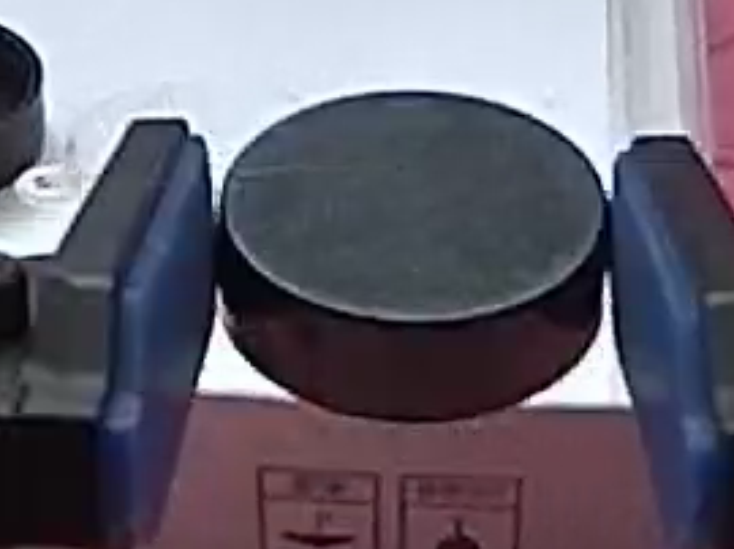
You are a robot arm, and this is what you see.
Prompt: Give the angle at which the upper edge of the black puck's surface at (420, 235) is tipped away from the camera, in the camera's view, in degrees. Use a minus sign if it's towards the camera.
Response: 48

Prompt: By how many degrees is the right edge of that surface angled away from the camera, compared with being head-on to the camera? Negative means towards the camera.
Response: -3

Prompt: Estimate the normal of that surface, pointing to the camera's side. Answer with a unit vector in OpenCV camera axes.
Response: x=-0.05, y=-0.73, z=-0.68

